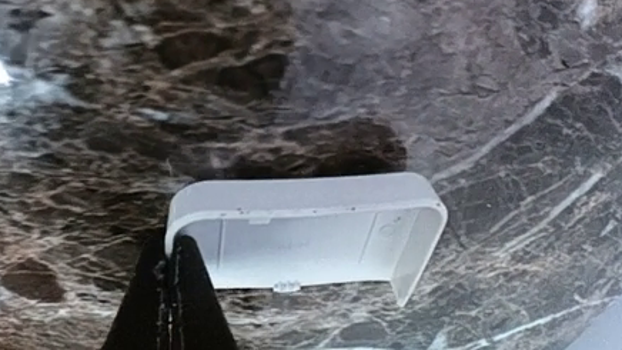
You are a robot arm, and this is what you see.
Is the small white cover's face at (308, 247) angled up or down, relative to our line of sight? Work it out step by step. Normal (right, down, forward): x=0.24, y=0.66, z=-0.71
Result: down
